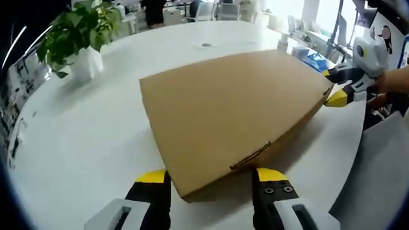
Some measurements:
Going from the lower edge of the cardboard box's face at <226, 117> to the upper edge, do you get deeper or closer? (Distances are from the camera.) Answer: Deeper.
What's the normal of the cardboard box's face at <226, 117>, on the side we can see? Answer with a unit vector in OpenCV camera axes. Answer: x=-0.01, y=-0.66, z=-0.75
